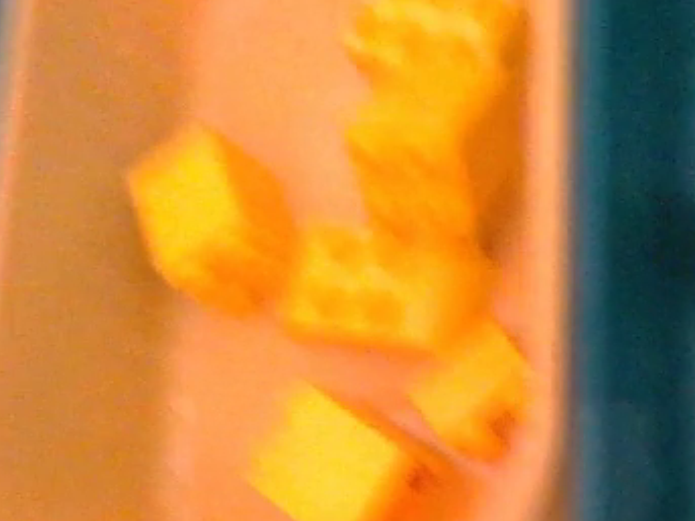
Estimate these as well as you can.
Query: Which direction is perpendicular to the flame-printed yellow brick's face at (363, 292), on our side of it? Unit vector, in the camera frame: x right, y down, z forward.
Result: x=-0.49, y=-0.27, z=-0.82
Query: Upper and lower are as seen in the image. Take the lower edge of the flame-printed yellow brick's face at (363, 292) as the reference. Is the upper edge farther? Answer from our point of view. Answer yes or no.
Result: yes
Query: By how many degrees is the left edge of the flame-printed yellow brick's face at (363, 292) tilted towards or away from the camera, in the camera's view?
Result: 30° away
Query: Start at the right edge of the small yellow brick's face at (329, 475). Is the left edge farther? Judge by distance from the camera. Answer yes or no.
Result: yes
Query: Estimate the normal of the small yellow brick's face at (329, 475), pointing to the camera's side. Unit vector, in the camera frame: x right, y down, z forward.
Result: x=-0.50, y=-0.34, z=-0.80
